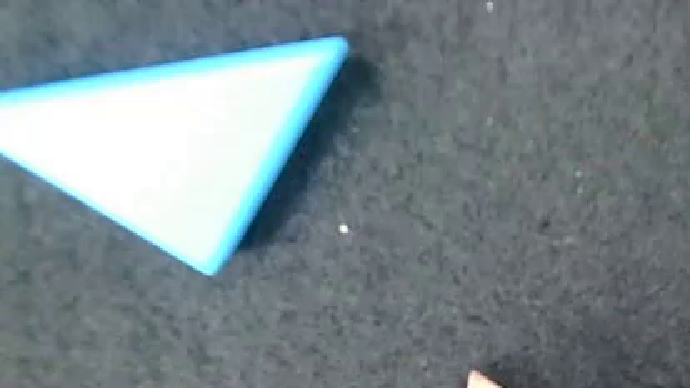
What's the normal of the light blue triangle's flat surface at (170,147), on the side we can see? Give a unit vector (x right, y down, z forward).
(-0.23, 0.16, -0.96)
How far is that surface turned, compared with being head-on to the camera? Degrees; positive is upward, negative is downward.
-8
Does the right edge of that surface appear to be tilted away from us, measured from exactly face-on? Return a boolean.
False
